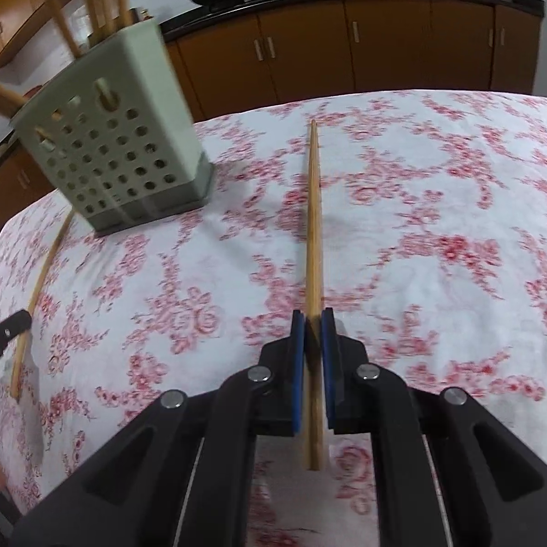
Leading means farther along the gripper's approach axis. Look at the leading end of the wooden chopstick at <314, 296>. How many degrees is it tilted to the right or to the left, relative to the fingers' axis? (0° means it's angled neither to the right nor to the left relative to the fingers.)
0°
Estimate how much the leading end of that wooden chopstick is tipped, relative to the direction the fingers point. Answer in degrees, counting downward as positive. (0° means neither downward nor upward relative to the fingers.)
-36
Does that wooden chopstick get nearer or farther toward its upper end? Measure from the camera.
farther
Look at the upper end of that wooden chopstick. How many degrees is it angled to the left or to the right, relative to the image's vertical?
0°
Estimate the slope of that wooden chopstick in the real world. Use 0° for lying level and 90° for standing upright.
0°
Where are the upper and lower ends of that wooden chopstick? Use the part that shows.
<313, 120> and <313, 470>
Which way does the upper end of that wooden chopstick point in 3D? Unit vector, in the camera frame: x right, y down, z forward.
(0.08, -0.83, 0.55)
